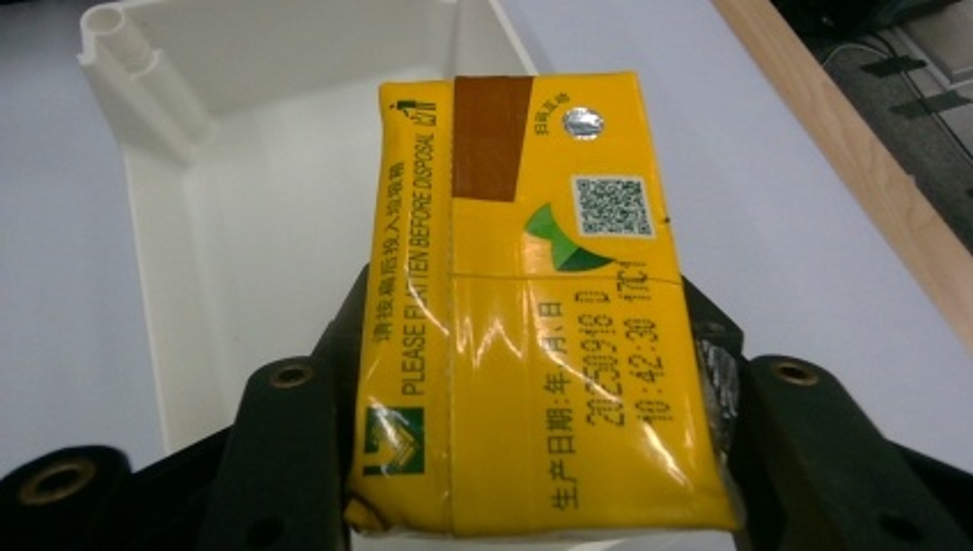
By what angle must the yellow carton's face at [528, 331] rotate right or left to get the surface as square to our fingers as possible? turn it right by 3 degrees
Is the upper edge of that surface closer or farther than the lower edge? farther
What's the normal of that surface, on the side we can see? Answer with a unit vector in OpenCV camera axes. x=-0.02, y=-0.39, z=-0.92
